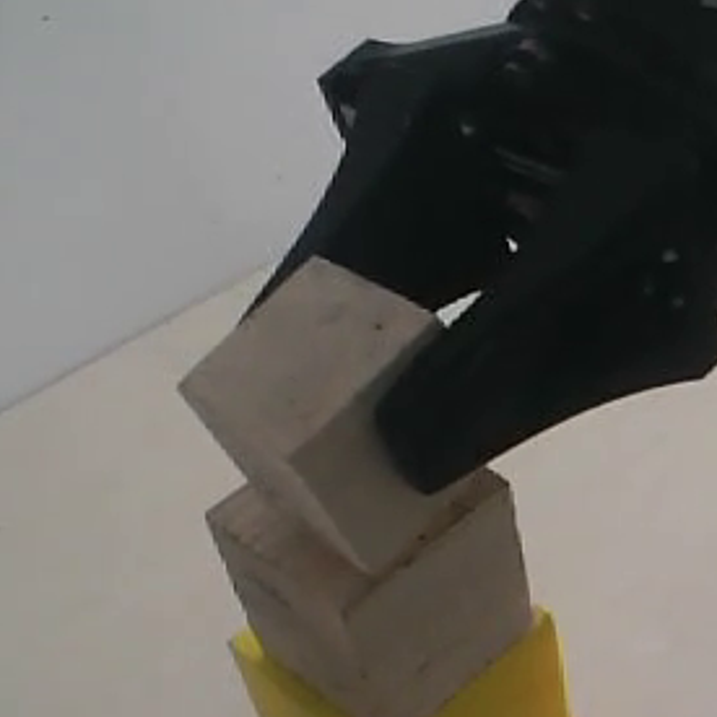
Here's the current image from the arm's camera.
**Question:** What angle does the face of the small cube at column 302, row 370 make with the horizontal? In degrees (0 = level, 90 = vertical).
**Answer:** 22 deg.

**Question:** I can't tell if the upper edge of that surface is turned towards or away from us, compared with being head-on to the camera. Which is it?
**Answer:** Away from us.

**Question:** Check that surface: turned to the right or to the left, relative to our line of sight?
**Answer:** To the left.

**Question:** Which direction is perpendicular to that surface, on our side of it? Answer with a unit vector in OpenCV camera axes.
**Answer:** x=-0.51, y=-0.58, z=-0.63

